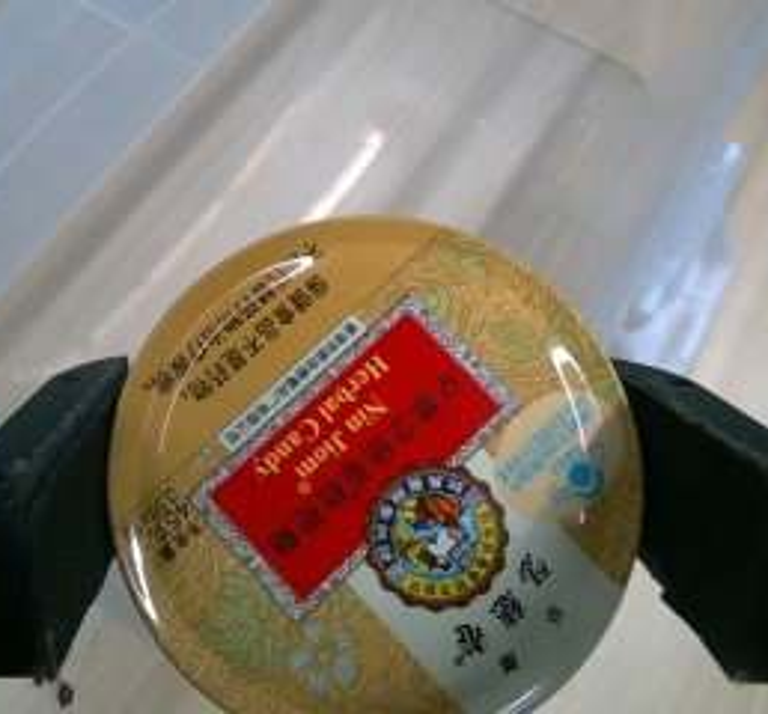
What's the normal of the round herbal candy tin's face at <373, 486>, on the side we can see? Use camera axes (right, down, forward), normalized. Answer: [0.14, -0.16, -0.98]
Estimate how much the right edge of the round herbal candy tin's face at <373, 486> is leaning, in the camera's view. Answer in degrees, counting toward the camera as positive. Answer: -7
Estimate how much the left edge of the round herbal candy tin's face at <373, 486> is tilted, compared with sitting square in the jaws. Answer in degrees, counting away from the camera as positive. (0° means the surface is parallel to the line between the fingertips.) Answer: -1
